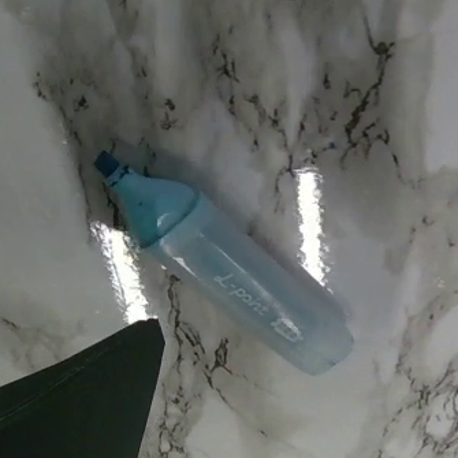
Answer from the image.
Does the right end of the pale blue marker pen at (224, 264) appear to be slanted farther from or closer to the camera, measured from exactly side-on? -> Farther from the camera
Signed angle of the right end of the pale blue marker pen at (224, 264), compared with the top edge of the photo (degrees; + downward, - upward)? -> 39
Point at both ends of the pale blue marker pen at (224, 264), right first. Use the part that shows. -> (342, 361) and (95, 159)
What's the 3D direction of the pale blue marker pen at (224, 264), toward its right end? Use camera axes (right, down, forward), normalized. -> [0.68, 0.61, 0.40]
